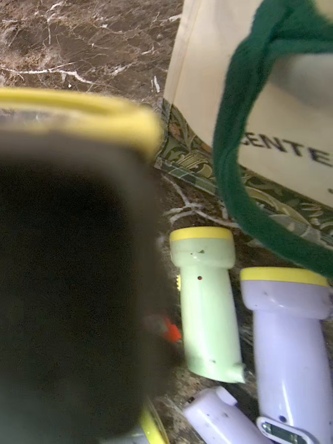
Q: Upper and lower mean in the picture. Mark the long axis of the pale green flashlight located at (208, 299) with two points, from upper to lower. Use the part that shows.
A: (204, 226) and (212, 379)
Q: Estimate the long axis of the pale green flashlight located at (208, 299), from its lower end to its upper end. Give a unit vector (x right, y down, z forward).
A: (-0.02, -0.98, 0.21)
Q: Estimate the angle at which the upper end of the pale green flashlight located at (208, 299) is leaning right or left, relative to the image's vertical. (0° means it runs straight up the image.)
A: 3 degrees left
